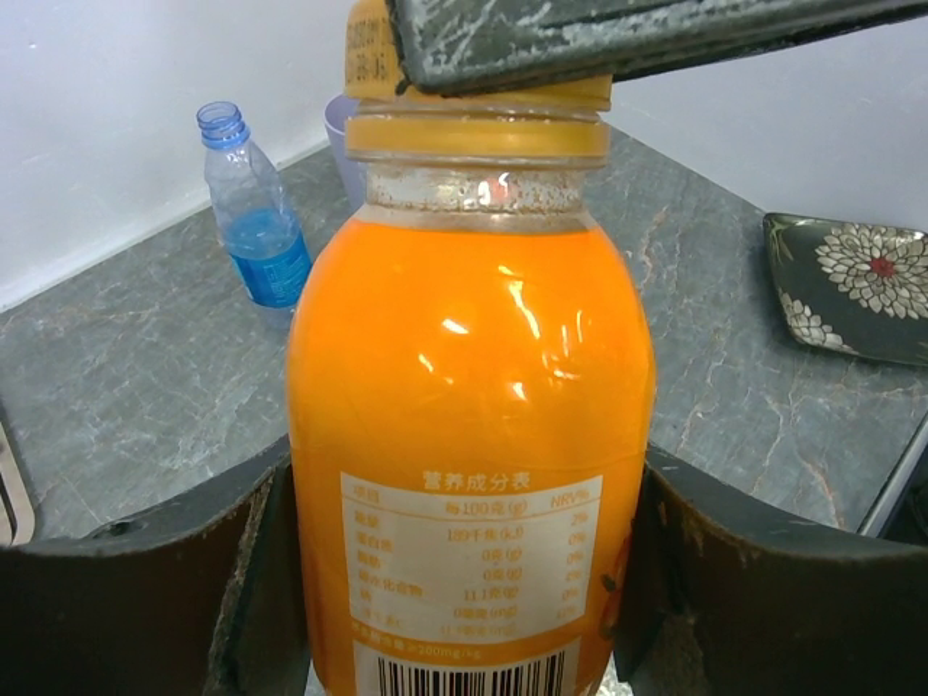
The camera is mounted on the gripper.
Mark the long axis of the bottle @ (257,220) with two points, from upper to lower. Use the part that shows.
(215,102) and (294,326)

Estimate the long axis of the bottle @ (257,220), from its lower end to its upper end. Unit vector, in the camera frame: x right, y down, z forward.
x=-0.04, y=-0.69, z=-0.72

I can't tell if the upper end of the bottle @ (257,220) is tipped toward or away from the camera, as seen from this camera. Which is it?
Toward

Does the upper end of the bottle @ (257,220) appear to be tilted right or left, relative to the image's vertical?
Left

